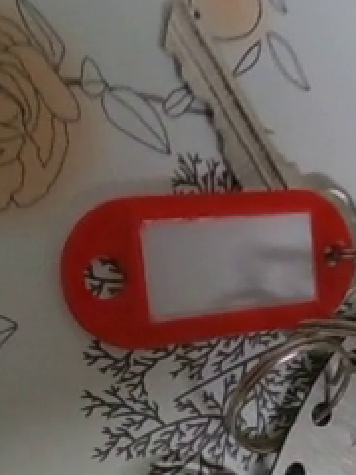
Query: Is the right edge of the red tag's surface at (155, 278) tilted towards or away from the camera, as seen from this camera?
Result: Away from the camera
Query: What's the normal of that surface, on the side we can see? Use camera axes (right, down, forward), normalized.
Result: x=0.33, y=-0.03, z=-0.94
